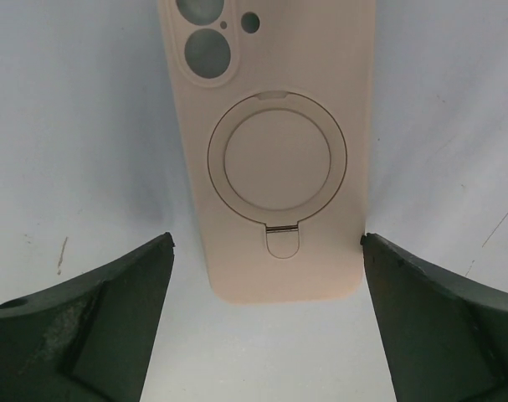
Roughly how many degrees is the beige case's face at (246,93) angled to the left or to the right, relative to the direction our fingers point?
0°

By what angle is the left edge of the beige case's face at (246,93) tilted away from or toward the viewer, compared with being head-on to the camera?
4° away

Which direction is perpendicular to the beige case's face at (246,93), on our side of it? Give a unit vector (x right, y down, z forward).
x=-0.04, y=0.39, z=-0.92

